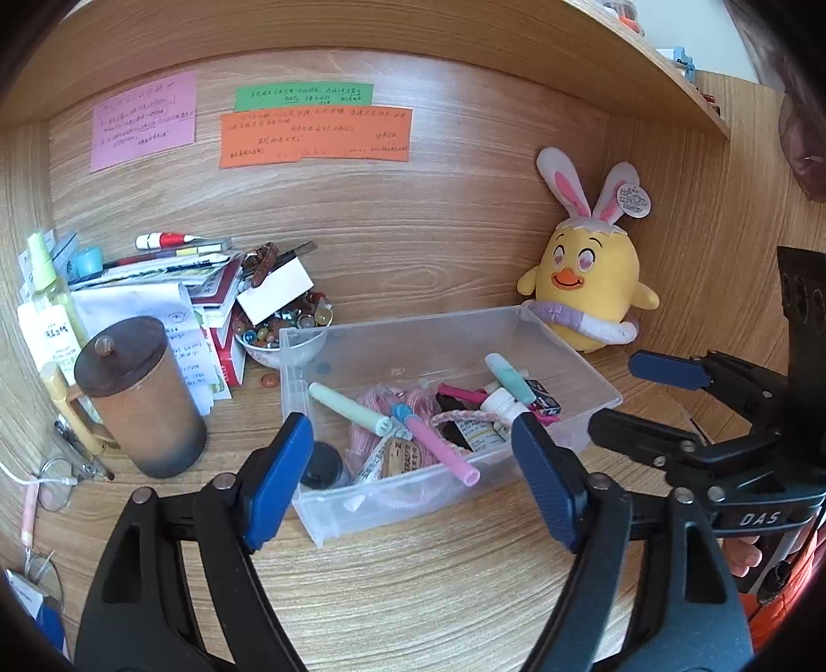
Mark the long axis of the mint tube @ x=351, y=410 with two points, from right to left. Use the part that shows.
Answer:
x=394, y=433 and x=308, y=386
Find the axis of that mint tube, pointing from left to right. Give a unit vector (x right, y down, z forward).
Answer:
x=0.71, y=0.14, z=-0.69
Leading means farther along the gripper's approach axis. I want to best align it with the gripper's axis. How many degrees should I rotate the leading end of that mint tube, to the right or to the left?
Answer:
Turn it to the right by 44 degrees.
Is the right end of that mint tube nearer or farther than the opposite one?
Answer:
Nearer.
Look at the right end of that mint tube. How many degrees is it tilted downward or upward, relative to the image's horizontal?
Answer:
Downward by 29 degrees.
